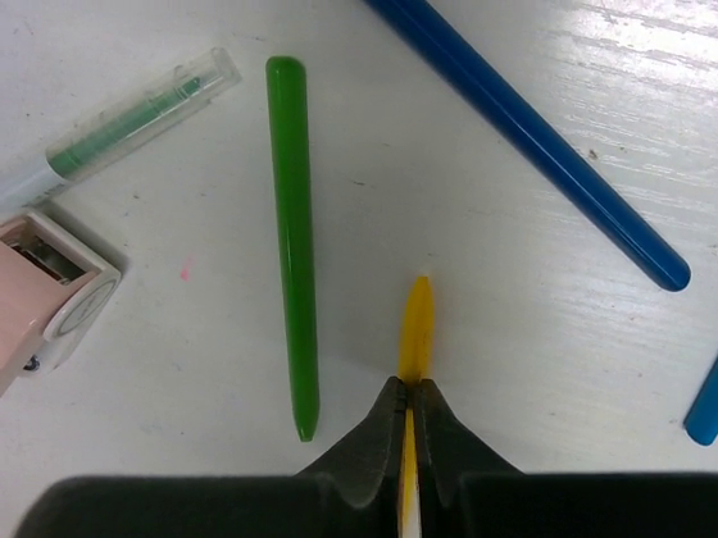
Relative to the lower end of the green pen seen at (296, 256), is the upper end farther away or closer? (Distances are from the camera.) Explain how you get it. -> Ends: upper (285, 57); lower (307, 441)
Axis, lower to upper (right, down, forward): x=0.01, y=-0.91, z=-0.42
Result: closer
